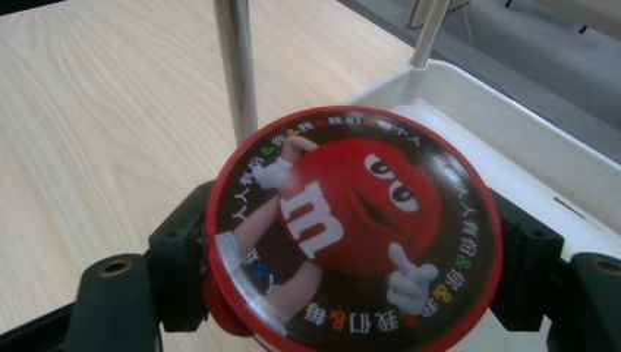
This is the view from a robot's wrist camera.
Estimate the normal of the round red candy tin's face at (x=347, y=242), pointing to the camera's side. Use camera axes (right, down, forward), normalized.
(0.04, -0.52, -0.85)
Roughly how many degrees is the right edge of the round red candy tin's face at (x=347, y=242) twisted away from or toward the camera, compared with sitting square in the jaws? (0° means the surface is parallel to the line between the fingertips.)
Away by 2°.
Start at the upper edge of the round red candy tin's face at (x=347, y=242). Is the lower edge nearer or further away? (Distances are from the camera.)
Nearer.
